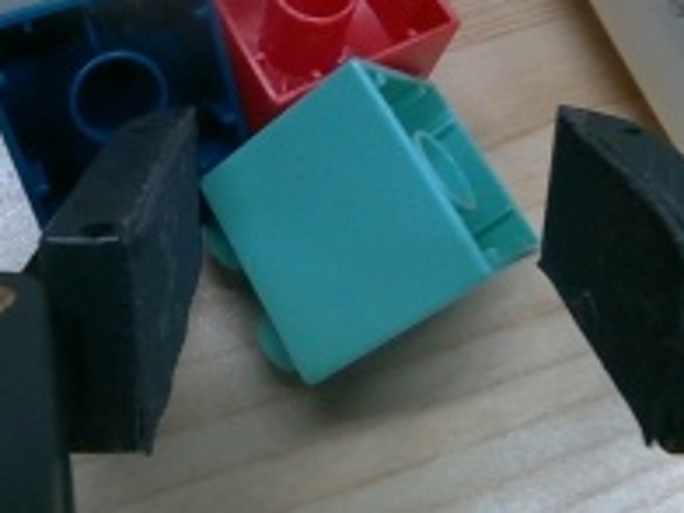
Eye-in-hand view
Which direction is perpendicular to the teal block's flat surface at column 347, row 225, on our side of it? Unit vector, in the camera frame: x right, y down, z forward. (-0.46, 0.15, -0.88)
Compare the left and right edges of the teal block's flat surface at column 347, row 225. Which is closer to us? right
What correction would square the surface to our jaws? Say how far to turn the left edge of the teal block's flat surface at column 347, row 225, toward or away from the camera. turn it 30 deg toward the camera
